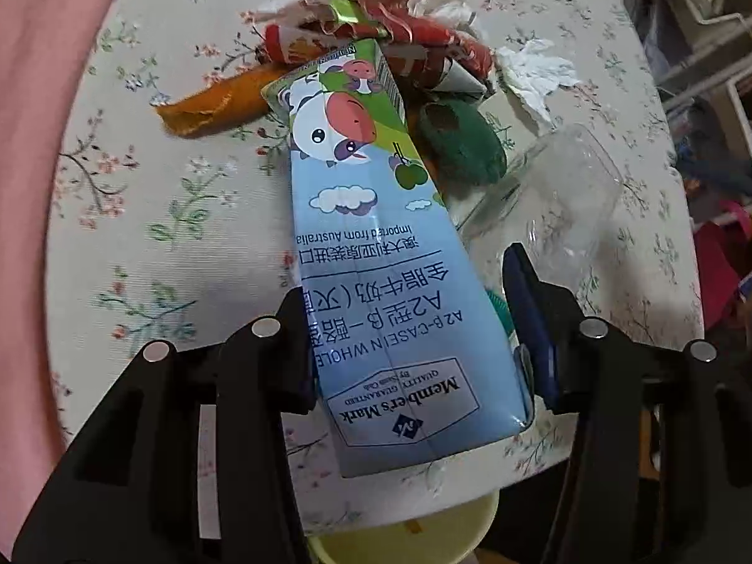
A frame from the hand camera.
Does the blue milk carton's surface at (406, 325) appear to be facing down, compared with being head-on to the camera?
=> no
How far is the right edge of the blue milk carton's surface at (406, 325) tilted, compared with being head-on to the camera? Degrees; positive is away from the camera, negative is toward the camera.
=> -1
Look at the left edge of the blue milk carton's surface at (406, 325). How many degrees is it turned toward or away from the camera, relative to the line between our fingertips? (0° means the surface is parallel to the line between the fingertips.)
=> 0 degrees
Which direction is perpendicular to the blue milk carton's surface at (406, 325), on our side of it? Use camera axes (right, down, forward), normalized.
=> (-0.09, -0.40, -0.91)
